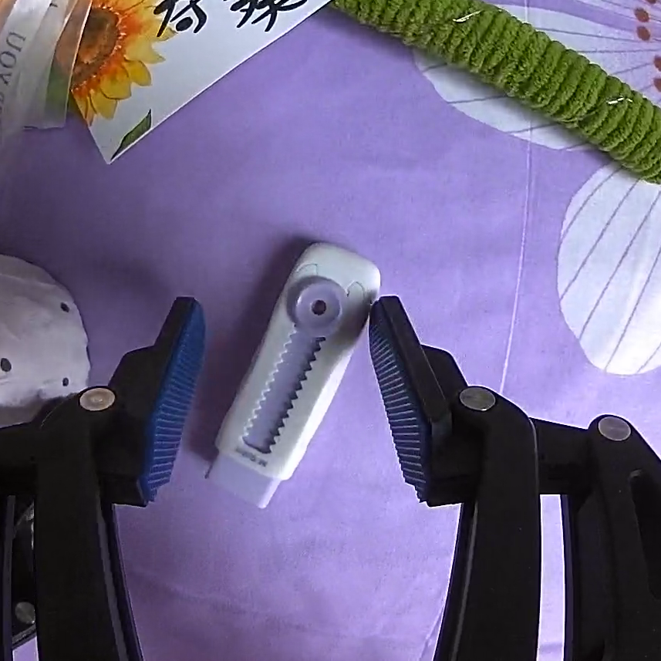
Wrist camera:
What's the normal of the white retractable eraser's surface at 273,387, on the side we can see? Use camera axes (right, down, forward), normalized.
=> x=-0.12, y=0.06, z=-0.99
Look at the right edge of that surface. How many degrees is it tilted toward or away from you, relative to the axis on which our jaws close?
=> Toward me by 12°.
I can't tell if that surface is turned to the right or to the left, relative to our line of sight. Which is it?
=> To the left.
